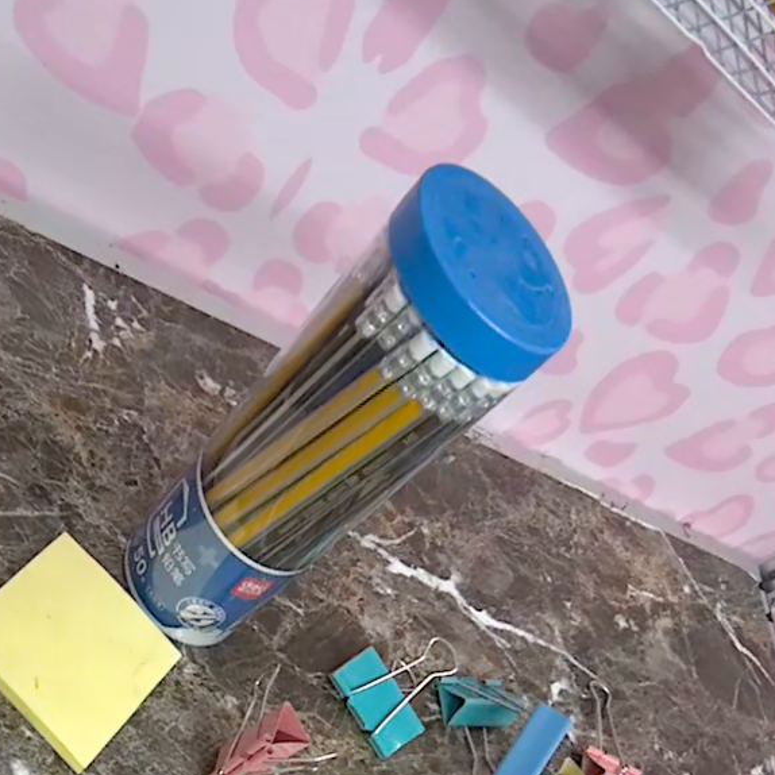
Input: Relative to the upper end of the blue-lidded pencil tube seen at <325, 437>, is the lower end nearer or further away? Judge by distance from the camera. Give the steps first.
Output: Ends: lower <152, 617>; upper <531, 224>
Axis, upper to lower (right, down, forward): [-0.64, 0.58, 0.51]
Result: further away
